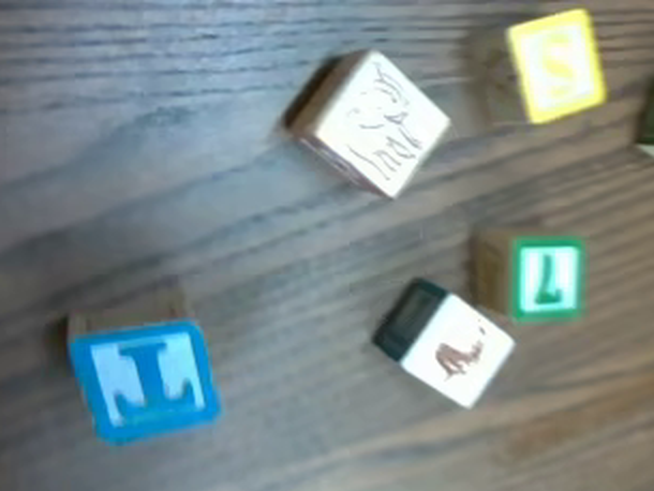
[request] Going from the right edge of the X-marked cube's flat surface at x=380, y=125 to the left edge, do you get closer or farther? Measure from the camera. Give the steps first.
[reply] Normal (right, down, forward): x=0.22, y=0.22, z=-0.95
Result: Closer
